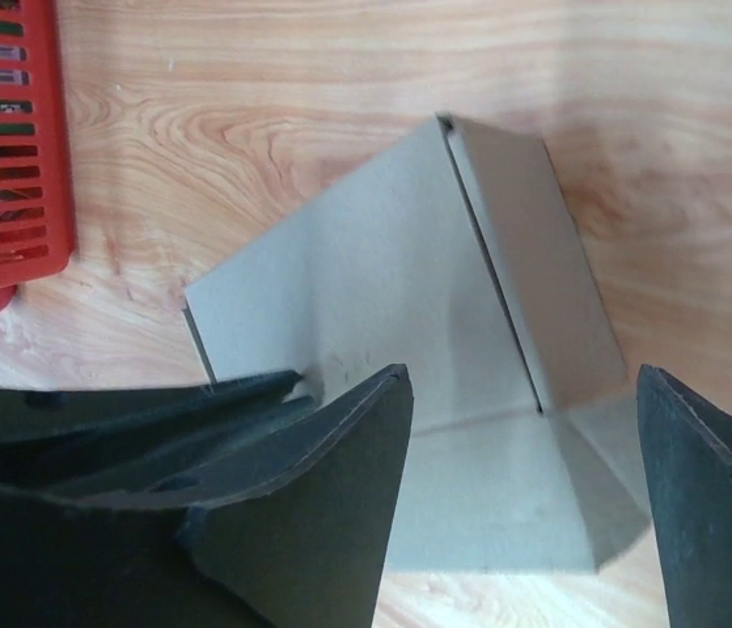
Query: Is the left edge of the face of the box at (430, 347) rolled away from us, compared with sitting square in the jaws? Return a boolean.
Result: True
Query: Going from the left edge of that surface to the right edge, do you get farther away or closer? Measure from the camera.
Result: Closer.
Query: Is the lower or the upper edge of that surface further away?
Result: The lower edge.
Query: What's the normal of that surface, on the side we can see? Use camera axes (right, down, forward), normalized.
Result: (-0.74, 0.17, -0.66)
